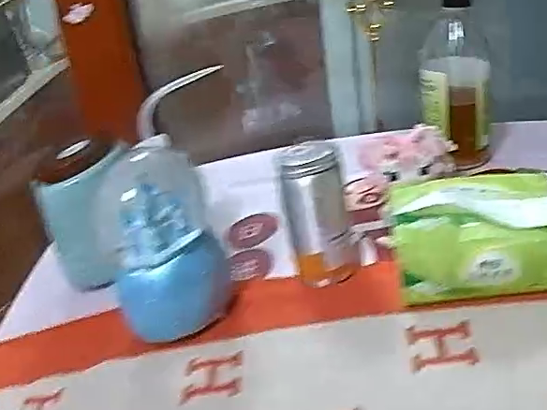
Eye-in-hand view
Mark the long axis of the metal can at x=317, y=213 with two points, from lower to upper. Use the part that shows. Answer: x=329, y=284 and x=306, y=142
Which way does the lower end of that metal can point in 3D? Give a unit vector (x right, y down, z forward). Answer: (0.21, 0.93, 0.31)
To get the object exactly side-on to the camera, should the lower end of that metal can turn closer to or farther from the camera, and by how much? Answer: Turn it 20° closer to the camera
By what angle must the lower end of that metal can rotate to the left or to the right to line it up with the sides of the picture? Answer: Turn it 9° left
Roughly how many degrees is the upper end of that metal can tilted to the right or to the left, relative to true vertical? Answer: 1° right
